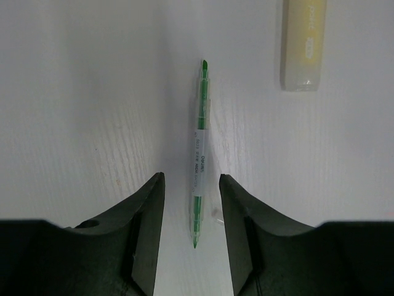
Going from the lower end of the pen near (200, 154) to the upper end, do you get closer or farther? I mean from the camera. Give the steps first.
Ends: upper (206, 60); lower (194, 248)
Axis, lower to upper (right, down, forward): x=0.06, y=-0.98, z=-0.20
Result: closer
